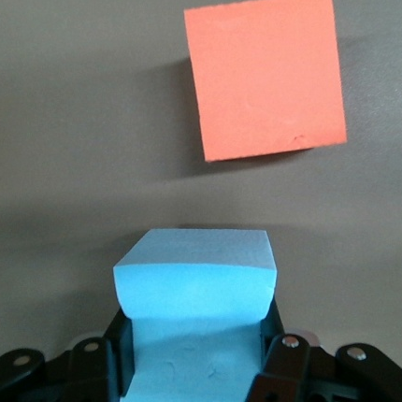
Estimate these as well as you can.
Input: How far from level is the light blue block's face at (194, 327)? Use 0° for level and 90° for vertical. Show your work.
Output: Normal (right, down, forward): x=-0.08, y=0.15, z=-0.98
Up: x=-0.09, y=0.11, z=-0.99
Result: 2 degrees
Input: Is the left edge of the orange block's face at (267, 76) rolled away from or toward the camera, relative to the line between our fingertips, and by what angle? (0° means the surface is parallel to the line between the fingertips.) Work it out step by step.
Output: Normal (right, down, forward): x=-0.09, y=0.13, z=-0.99
Line between the fingertips: x=1.00, y=-0.01, z=-0.06
Result: 2 degrees away
